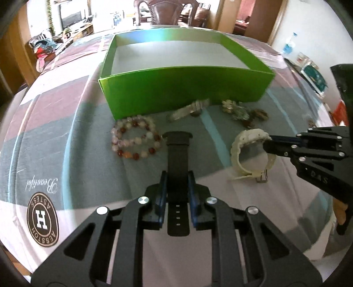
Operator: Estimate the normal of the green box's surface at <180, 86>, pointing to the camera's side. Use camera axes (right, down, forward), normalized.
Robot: [0.27, 0.86, -0.43]
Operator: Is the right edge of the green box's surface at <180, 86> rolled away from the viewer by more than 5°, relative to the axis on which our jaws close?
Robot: yes
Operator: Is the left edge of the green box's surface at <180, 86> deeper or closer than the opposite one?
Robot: closer
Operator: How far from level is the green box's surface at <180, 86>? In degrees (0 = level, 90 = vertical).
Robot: 90°
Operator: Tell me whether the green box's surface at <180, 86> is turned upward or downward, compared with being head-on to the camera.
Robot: downward
